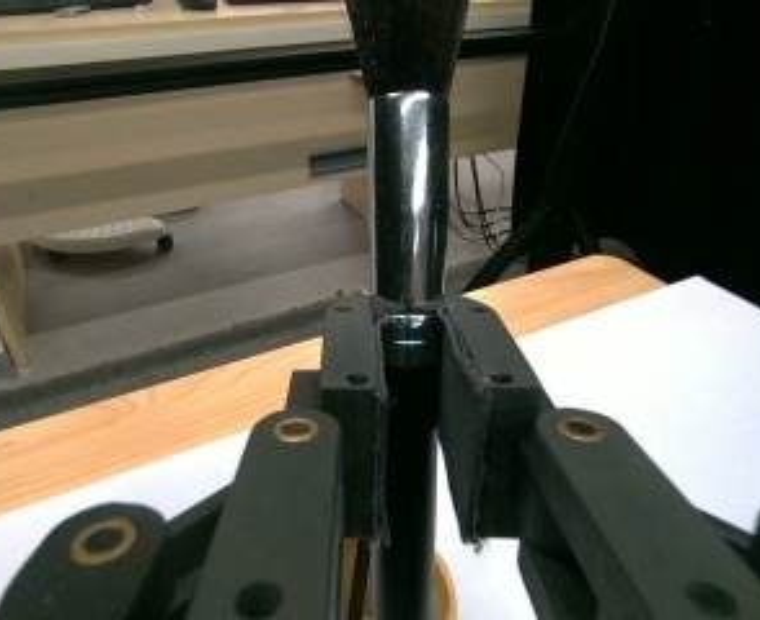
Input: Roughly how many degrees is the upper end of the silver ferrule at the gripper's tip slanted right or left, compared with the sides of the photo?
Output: 0 degrees
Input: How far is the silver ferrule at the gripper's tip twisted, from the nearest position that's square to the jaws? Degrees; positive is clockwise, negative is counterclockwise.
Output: -1
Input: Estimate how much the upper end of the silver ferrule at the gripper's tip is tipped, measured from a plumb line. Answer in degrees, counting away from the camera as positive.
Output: 26
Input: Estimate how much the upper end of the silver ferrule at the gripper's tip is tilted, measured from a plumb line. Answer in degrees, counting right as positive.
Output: -1
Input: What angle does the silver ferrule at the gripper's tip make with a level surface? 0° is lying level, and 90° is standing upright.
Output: 63 degrees
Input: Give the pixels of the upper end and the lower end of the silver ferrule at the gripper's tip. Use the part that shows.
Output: [408, 92] and [408, 306]
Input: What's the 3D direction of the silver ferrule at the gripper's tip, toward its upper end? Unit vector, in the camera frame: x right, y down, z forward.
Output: (-0.01, -0.99, -0.11)
